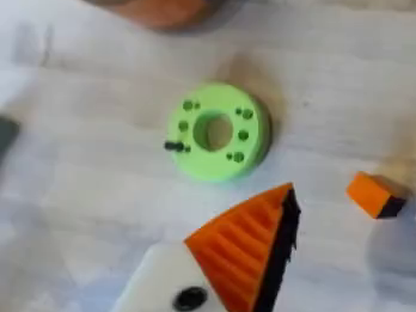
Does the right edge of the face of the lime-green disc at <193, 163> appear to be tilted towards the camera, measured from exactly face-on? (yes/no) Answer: Yes
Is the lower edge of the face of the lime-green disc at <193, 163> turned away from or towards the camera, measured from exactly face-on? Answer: Towards
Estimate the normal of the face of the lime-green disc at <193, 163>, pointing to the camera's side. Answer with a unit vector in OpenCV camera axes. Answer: [-0.51, -0.18, -0.84]
